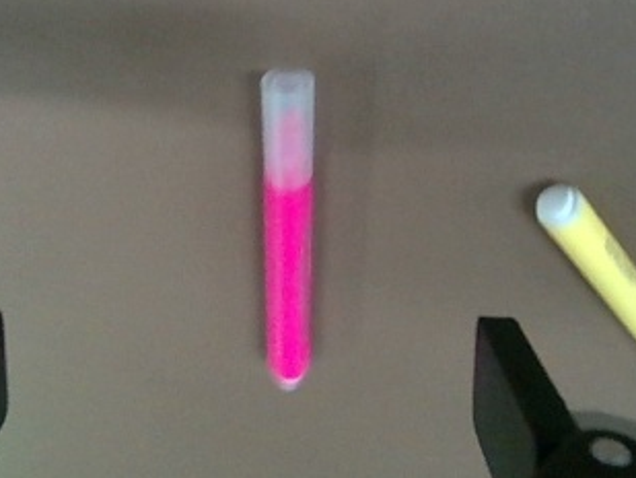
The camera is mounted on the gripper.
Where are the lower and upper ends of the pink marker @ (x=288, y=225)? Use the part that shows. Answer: (x=285, y=390) and (x=290, y=70)
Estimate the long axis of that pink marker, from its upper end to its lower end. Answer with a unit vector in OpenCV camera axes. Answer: x=-0.03, y=0.71, z=0.70
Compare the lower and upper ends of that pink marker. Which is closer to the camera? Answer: Upper.
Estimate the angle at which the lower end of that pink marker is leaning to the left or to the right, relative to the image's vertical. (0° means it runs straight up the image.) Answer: 1° left.
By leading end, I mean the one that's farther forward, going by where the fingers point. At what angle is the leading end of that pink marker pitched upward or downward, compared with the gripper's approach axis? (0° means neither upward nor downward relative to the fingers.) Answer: 63° down.
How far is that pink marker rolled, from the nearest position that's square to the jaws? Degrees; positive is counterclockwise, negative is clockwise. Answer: -2
